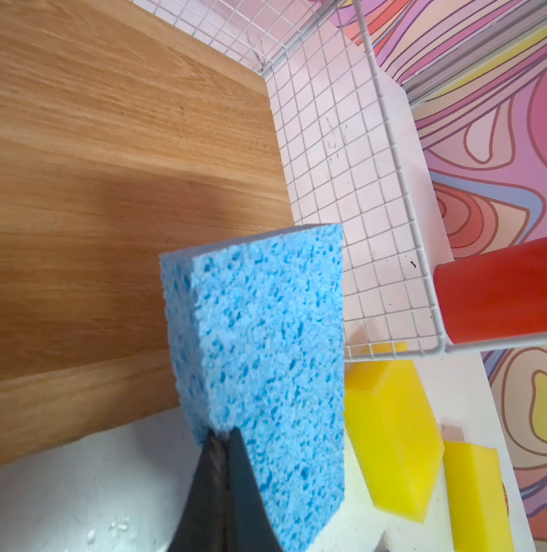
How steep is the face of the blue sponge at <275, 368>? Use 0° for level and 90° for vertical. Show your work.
Normal (right, down, forward): x=0.74, y=0.10, z=-0.66
Up: x=0.75, y=-0.22, z=-0.63
Result: 18 deg
